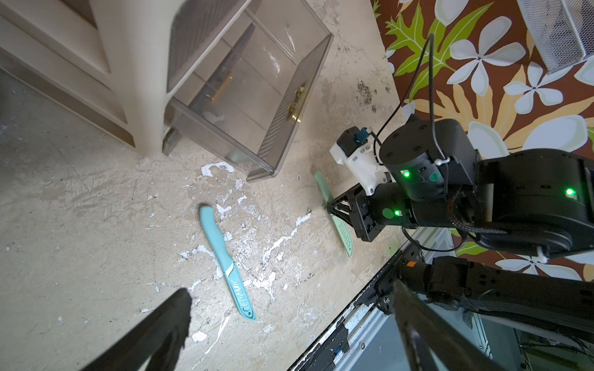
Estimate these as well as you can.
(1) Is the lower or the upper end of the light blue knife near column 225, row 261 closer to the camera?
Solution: the upper end
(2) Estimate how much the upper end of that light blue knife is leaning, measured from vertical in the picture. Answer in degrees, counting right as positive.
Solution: -23
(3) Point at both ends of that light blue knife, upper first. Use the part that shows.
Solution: column 201, row 204 and column 251, row 323
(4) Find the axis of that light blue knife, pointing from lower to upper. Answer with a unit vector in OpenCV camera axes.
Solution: (-0.35, -0.92, -0.16)
